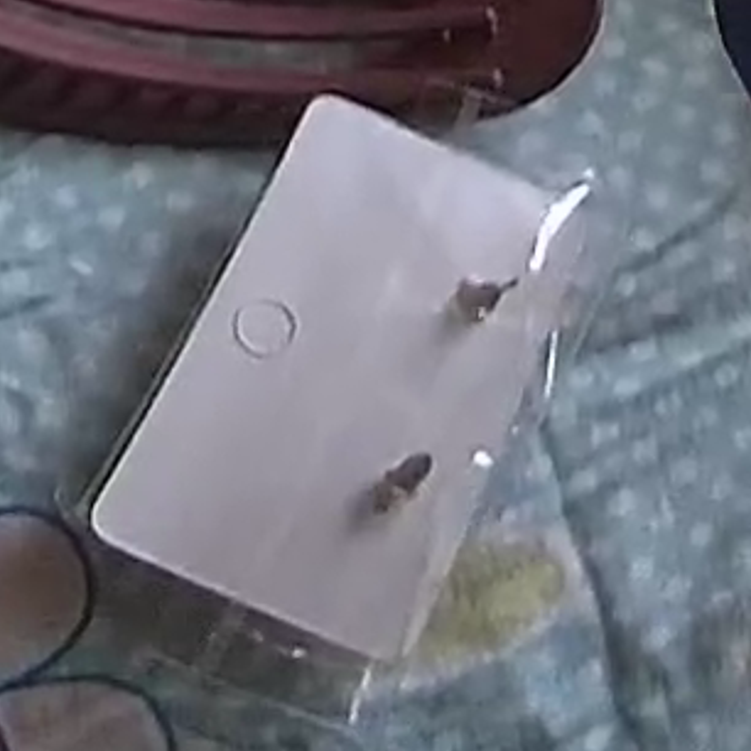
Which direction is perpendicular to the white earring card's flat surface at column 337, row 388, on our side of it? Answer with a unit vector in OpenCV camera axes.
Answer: (0.31, -0.22, -0.93)
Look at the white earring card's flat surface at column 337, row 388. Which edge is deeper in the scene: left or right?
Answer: right
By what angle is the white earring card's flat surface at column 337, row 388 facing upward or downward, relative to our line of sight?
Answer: 12° up
